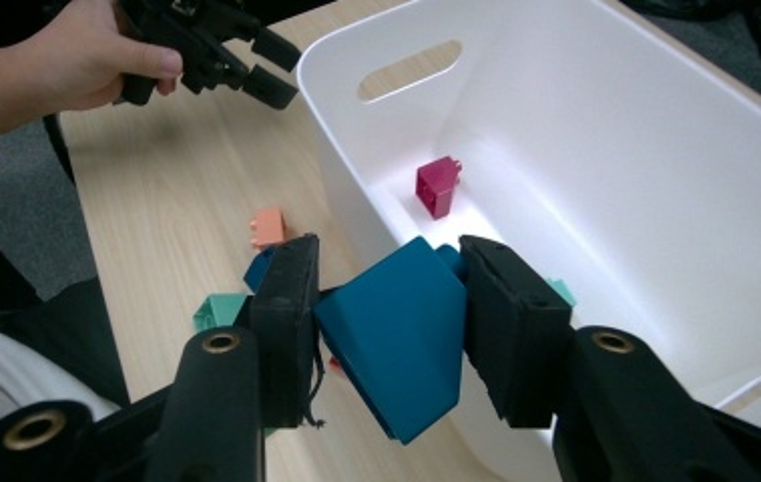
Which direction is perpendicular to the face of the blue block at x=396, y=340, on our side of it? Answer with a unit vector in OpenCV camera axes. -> x=0.19, y=-0.17, z=-0.97
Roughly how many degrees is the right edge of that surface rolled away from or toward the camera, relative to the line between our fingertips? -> Away by 6°
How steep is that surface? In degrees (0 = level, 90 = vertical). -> 22°
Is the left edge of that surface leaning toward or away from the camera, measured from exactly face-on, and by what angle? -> Toward by 13°
